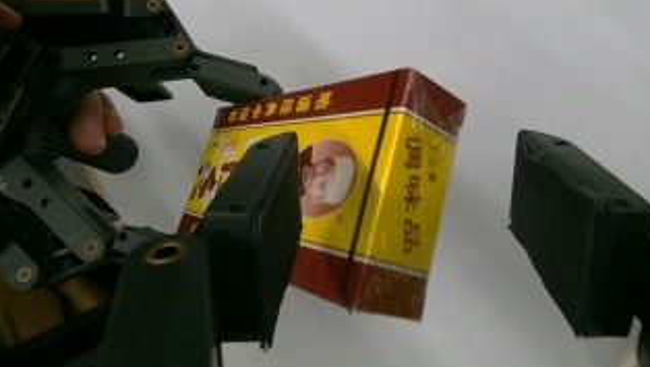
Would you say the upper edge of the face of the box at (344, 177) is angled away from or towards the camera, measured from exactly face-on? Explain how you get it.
Normal (right, down, forward): [-0.75, -0.28, -0.60]
Result: Away
